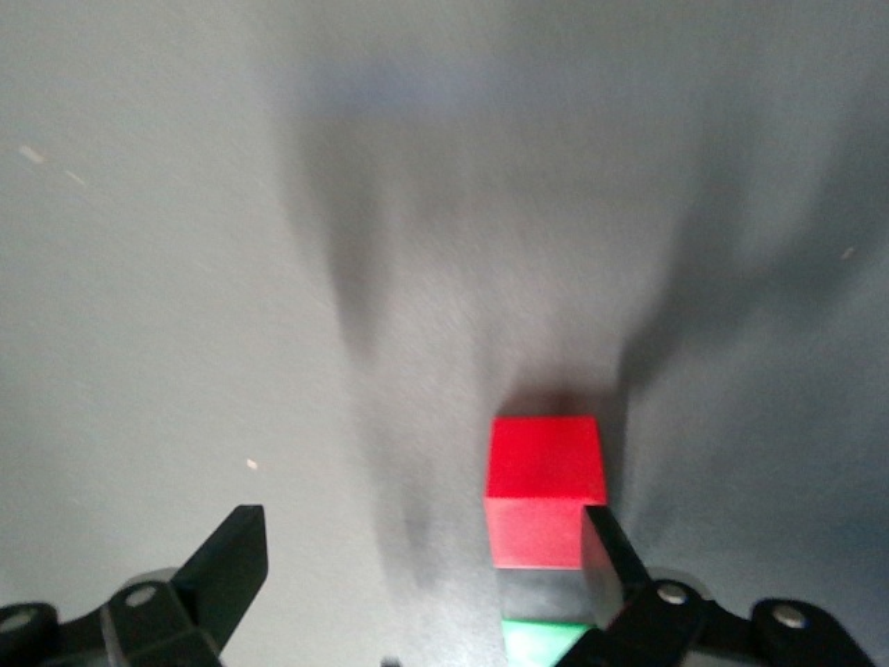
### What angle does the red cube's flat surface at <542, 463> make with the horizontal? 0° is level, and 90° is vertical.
87°

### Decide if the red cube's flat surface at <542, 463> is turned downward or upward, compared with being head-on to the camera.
up

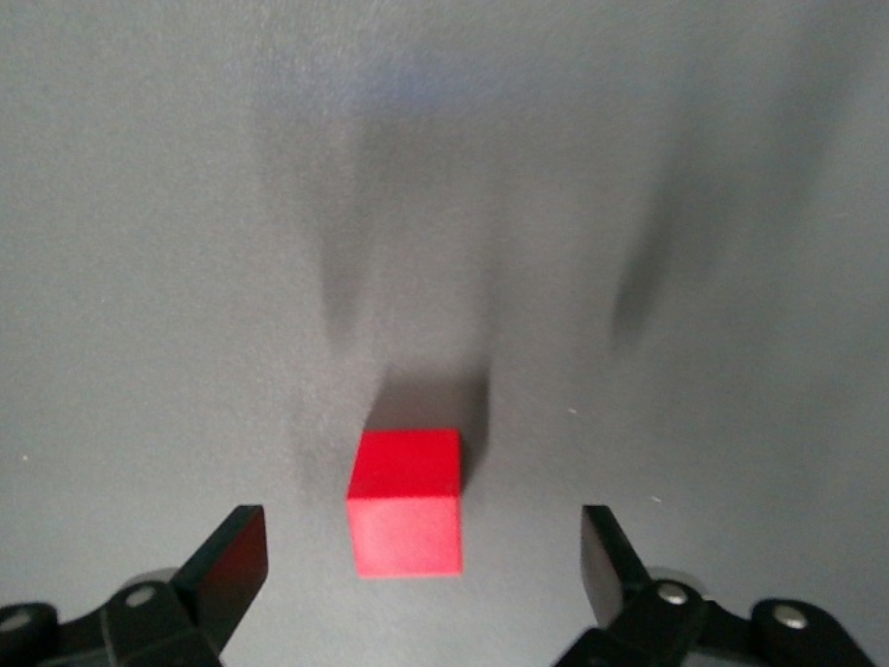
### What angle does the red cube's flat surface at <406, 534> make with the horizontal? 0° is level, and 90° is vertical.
6°

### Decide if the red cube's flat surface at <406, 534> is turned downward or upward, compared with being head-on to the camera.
down

